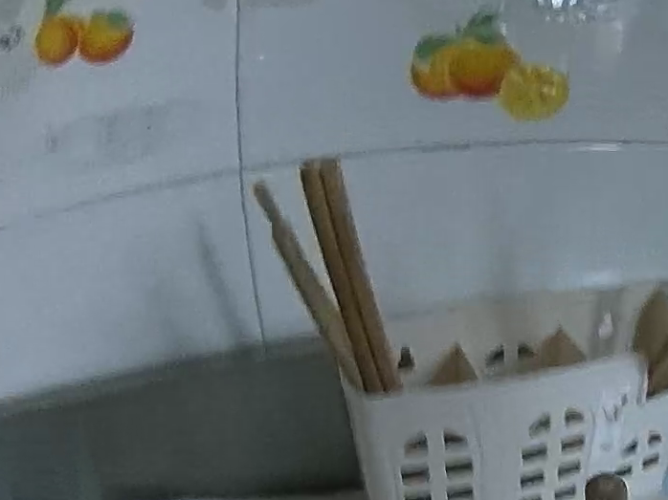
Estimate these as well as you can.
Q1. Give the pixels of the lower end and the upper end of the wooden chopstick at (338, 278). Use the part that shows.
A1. (376, 393) and (307, 161)

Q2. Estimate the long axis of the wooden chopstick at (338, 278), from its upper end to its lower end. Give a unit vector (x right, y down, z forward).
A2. x=0.26, y=0.83, z=0.50

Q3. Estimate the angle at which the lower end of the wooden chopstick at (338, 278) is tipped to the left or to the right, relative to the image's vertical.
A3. Right by 17 deg.

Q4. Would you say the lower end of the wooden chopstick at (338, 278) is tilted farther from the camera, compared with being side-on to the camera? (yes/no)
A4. Yes.

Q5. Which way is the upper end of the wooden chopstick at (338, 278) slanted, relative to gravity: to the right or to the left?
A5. Left.

